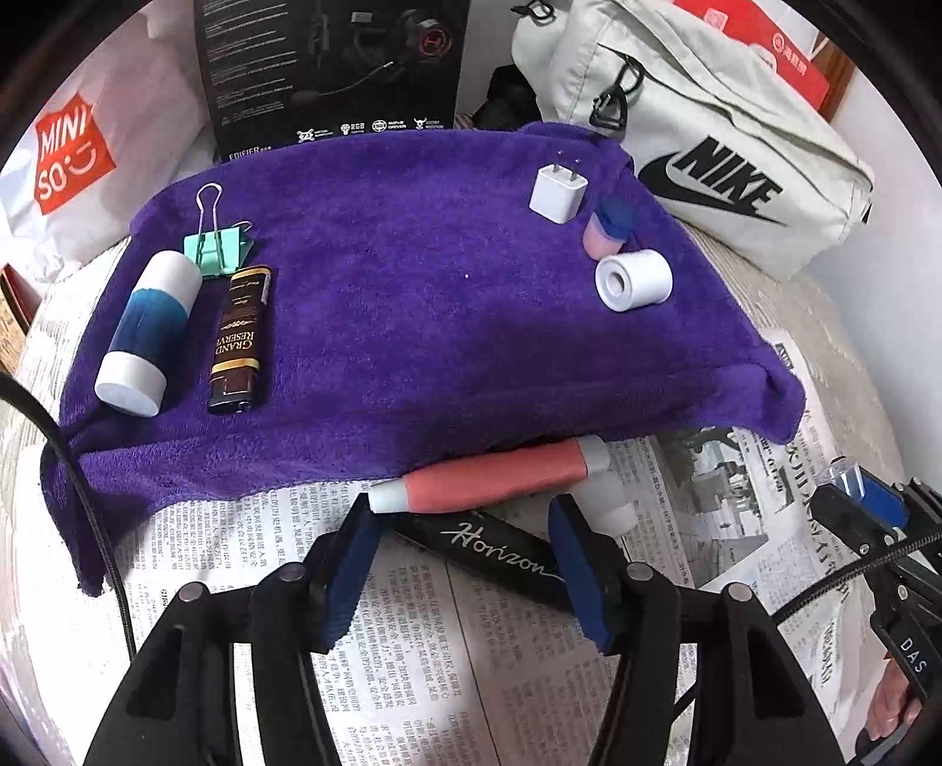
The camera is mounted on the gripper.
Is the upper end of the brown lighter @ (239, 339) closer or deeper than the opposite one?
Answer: deeper
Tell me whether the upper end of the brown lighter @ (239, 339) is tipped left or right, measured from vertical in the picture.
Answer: right
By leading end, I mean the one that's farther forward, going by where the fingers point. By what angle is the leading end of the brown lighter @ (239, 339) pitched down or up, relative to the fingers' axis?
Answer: up by 51 degrees
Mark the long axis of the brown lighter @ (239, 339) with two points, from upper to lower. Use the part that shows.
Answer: (253, 264) and (231, 415)
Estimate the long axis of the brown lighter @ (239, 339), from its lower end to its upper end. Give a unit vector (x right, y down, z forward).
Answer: x=-0.23, y=-0.86, z=0.46
